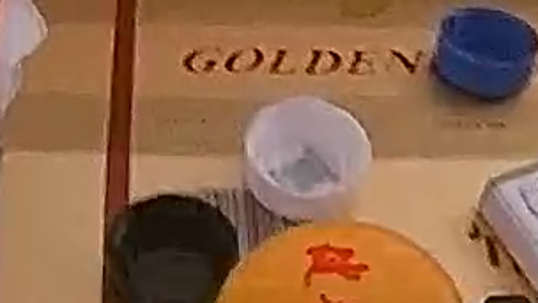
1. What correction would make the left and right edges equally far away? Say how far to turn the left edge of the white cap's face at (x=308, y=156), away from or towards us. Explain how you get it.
Normal (right, down, forward): x=0.07, y=-0.53, z=-0.84
Result: Turn it 7 degrees away from us
